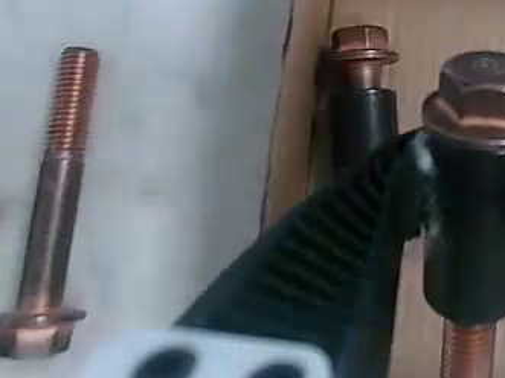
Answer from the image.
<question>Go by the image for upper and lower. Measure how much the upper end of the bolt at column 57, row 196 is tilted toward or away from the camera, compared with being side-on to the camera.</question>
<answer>Away by 5 deg.</answer>
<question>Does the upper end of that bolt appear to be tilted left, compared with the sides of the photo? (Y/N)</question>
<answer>N</answer>
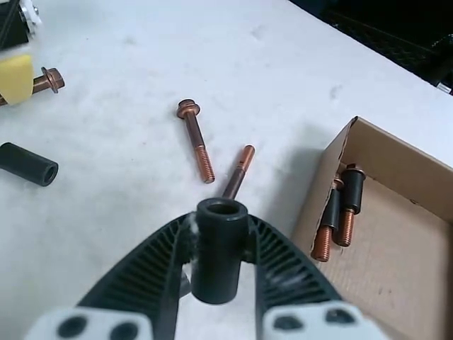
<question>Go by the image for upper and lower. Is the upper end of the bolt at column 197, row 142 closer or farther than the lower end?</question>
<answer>Farther.</answer>
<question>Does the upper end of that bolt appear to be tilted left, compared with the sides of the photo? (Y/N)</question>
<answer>Y</answer>
